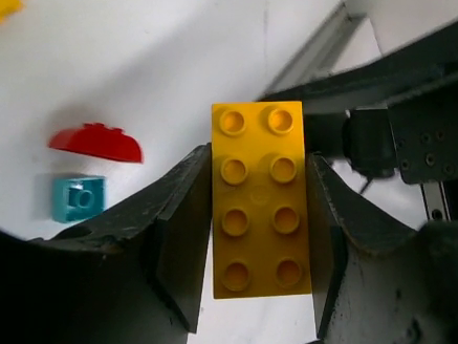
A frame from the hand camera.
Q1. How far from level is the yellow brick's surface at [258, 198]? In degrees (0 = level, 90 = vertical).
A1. 48 degrees.

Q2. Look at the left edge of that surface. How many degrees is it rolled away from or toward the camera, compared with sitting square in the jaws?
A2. 6 degrees toward.

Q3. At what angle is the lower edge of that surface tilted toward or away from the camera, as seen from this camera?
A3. 3 degrees toward.

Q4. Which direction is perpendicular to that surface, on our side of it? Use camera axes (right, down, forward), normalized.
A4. [-0.01, -0.12, -0.99]

